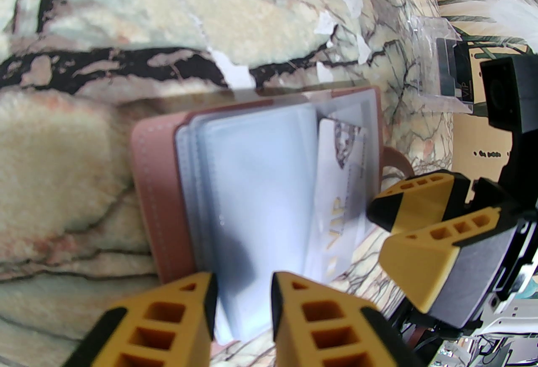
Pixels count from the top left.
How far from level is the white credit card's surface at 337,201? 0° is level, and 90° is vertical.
2°
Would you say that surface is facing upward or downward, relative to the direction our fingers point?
upward
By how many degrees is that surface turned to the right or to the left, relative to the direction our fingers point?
40° to the right
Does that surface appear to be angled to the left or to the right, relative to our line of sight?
to the right
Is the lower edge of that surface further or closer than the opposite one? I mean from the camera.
further
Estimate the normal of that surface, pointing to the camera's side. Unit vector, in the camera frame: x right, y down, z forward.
[0.72, 0.16, -0.68]
